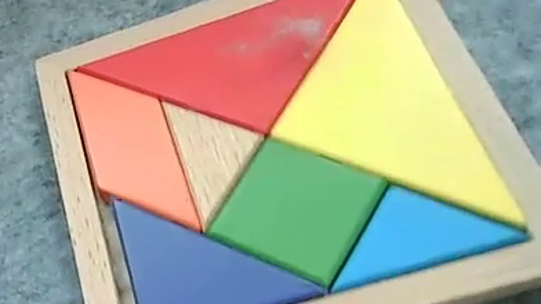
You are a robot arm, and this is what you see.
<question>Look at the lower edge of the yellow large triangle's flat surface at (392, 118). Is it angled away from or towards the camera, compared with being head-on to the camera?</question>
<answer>Towards</answer>
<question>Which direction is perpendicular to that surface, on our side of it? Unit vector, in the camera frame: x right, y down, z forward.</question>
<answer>(0.00, -0.60, -0.80)</answer>
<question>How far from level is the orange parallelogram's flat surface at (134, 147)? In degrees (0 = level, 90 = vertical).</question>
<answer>1°</answer>
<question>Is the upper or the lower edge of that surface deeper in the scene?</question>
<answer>Upper</answer>
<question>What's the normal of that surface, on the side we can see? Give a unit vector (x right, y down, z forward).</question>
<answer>(0.01, -0.60, -0.80)</answer>
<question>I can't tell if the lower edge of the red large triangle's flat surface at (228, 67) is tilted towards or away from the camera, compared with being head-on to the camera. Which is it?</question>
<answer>Towards</answer>
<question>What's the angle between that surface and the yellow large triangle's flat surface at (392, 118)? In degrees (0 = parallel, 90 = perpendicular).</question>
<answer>1°</answer>
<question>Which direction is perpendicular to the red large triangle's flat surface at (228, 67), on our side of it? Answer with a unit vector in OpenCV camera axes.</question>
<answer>(-0.02, -0.61, -0.80)</answer>
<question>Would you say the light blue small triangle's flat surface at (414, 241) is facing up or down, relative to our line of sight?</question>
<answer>Up</answer>
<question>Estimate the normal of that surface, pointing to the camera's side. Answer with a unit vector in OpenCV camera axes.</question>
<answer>(-0.01, -0.58, -0.81)</answer>
